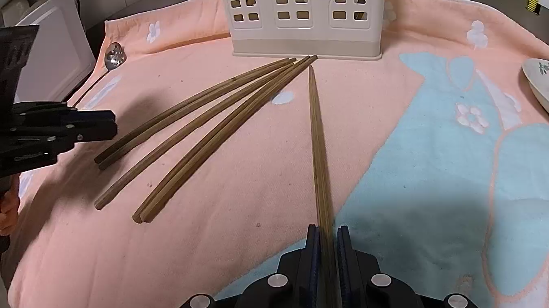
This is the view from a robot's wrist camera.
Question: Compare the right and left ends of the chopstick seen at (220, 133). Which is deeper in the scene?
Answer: The right end.

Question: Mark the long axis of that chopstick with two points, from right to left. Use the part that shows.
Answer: (315, 55) and (137, 224)

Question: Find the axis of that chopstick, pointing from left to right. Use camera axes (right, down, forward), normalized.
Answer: (0.57, -0.65, 0.50)

